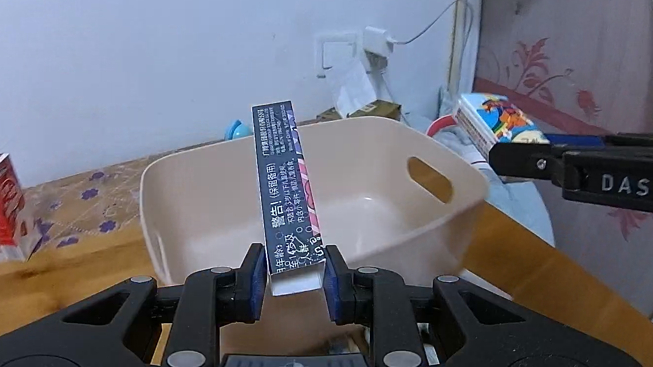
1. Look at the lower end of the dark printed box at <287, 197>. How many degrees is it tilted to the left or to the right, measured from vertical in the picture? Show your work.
Ends: lower <303, 291>; upper <272, 103>
Result: Right by 9°.
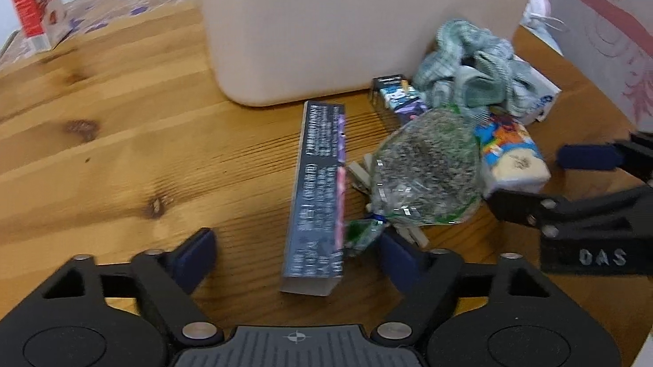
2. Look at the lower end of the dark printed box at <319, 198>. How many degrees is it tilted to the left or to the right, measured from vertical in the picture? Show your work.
Ends: lower <311, 294>; upper <324, 101>
Result: Left by 4°.
